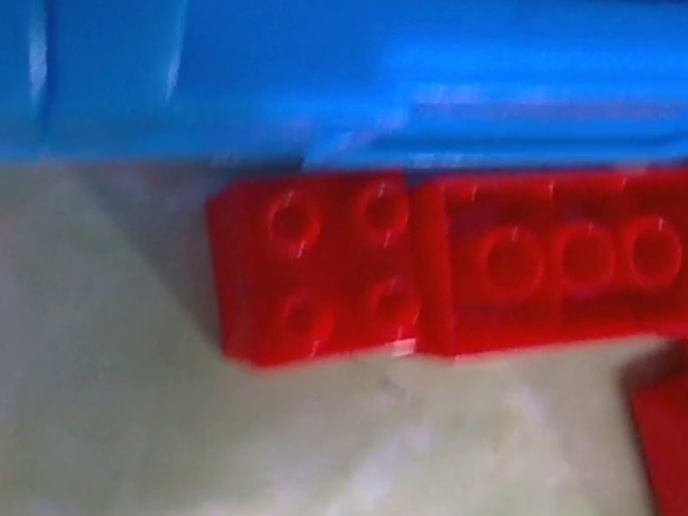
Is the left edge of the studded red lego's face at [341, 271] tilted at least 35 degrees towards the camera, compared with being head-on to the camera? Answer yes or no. No.
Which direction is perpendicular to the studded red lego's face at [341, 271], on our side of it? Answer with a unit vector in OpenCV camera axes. (0.37, -0.03, -0.93)
